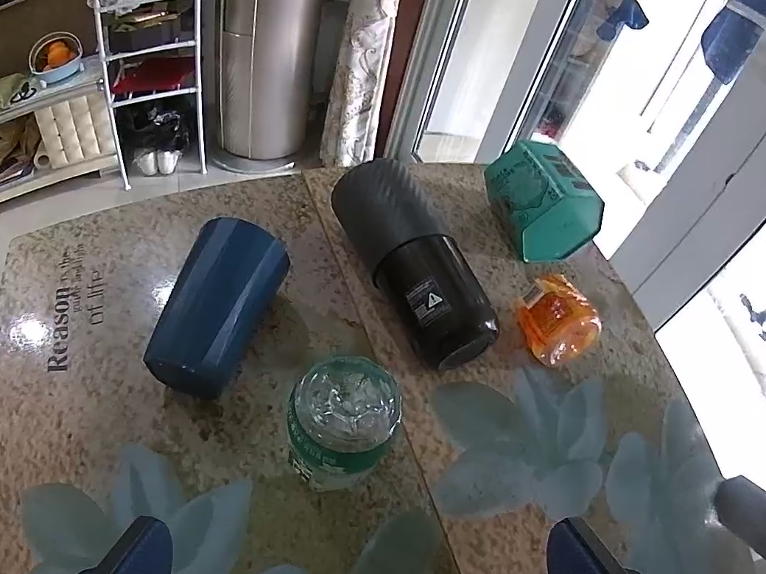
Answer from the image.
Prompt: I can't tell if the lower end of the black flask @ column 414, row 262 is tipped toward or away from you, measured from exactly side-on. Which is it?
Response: Toward me

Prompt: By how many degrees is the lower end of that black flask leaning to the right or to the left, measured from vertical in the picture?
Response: To the right by 30°

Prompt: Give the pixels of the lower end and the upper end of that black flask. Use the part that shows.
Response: column 468, row 361 and column 357, row 165

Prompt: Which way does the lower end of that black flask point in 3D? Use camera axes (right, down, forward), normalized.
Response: (0.41, 0.80, -0.44)

